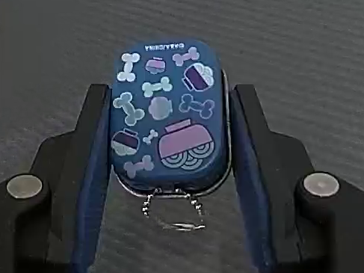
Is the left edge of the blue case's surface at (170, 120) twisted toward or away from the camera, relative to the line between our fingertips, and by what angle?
6 degrees away from the camera

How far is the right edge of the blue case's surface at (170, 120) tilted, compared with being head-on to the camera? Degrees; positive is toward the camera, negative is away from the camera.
6

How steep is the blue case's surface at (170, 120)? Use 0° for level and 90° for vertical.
8 degrees

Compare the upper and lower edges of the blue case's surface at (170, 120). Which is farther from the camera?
The upper edge

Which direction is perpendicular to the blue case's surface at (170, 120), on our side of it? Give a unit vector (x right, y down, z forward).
(-0.08, -0.32, -0.94)

